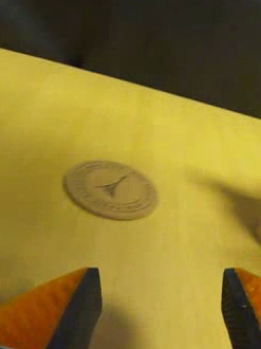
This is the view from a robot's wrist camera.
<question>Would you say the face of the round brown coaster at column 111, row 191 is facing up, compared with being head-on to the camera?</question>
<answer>yes</answer>
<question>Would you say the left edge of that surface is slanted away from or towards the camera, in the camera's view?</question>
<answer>towards</answer>
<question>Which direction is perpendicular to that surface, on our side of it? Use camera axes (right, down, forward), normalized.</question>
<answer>x=0.27, y=-0.79, z=-0.55</answer>
